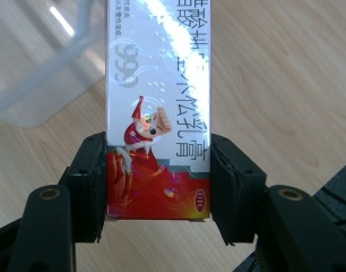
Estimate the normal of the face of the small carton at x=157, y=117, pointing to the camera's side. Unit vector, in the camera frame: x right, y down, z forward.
x=0.12, y=-0.03, z=-0.99

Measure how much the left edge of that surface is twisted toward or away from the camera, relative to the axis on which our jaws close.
Away from the camera by 2°.

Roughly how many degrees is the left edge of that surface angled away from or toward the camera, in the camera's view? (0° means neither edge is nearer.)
Toward the camera by 3°.

